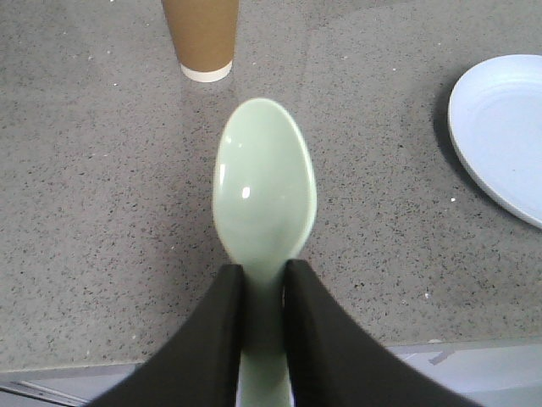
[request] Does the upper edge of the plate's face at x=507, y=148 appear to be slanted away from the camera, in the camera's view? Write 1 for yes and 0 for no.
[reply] 1
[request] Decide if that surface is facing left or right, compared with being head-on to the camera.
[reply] Right
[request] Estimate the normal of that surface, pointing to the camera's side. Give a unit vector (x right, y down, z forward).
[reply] (0.10, -0.47, -0.88)
